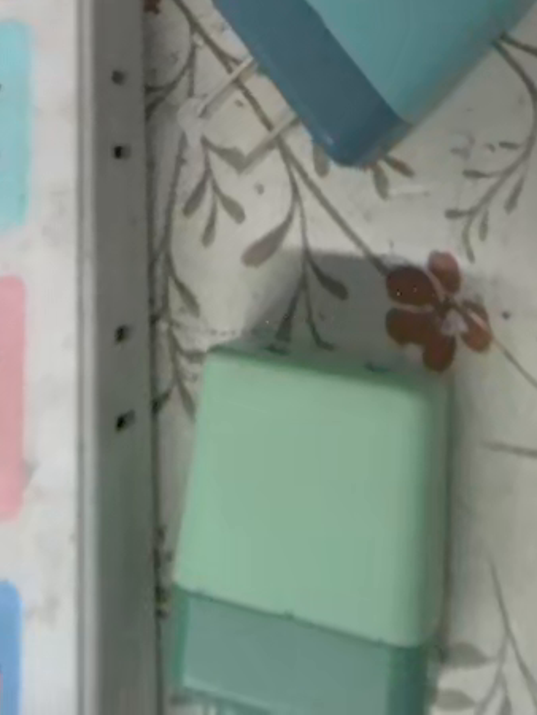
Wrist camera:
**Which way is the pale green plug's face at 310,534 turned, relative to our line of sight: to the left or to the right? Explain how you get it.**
Normal (right, down, forward): x=-0.28, y=0.06, z=-0.96
Result: left

